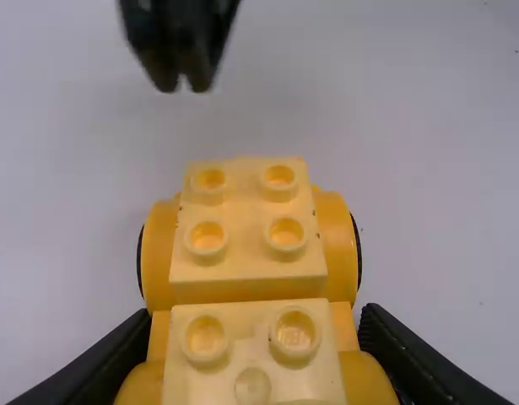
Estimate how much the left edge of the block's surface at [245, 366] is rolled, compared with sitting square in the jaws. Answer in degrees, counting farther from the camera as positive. -2
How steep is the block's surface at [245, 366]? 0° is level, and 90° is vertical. 2 degrees
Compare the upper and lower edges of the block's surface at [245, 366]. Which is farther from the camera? upper
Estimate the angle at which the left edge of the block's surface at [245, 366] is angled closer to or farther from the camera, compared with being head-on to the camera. 0 degrees
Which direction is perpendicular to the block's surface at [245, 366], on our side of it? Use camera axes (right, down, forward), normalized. (0.03, -0.61, -0.79)
